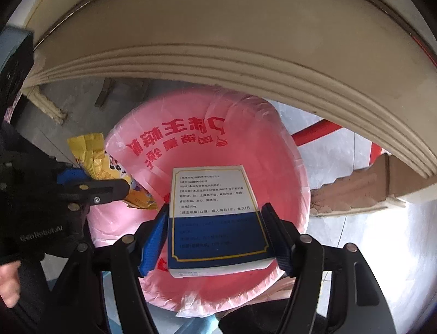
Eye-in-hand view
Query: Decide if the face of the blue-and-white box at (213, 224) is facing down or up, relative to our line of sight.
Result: up
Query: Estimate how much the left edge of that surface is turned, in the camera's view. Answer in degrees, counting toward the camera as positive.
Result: 2
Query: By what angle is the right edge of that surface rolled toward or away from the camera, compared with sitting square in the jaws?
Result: away from the camera by 2 degrees
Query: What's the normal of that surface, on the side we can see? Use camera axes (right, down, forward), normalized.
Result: [0.05, -0.77, -0.63]
